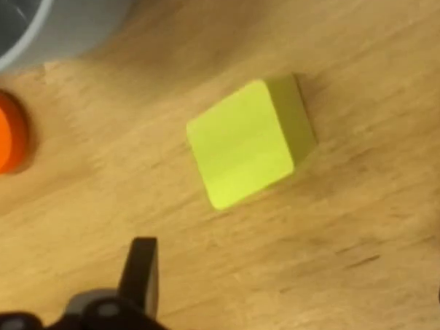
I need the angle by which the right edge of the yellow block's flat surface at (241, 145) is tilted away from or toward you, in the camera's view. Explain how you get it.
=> Normal (right, down, forward): x=-0.36, y=0.20, z=-0.91
Result: toward by 19 deg
